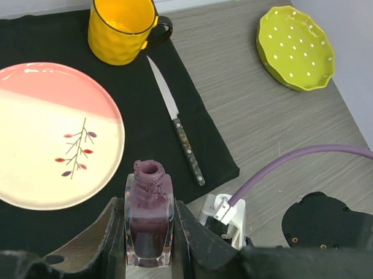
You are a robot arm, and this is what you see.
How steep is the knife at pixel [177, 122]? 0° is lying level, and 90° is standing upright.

4°.

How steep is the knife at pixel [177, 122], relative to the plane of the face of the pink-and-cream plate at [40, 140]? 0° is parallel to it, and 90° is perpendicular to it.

5°.

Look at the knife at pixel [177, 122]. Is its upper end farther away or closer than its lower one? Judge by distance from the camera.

Farther away.

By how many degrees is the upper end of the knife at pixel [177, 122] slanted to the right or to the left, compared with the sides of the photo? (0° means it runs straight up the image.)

21° to the left.

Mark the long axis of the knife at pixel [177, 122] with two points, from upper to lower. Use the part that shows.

[150, 54] and [202, 185]

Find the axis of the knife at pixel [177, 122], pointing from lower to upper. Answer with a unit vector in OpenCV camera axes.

x=-0.36, y=-0.90, z=0.26

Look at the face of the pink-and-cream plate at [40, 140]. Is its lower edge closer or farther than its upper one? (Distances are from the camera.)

Closer.

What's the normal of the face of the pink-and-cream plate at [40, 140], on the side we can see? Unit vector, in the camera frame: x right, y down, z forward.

x=0.43, y=-0.32, z=-0.85

